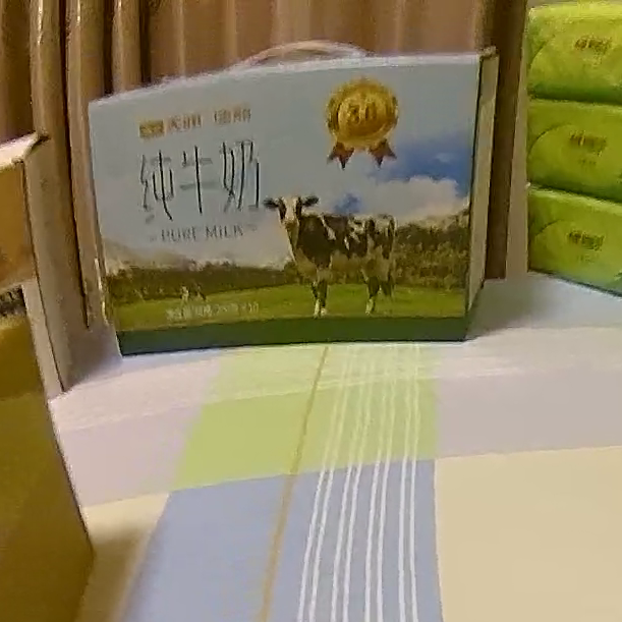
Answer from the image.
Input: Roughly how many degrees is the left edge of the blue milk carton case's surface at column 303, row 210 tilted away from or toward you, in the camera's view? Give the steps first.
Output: Normal (right, down, forward): x=-0.26, y=0.34, z=-0.91
Result: away from me by 16 deg
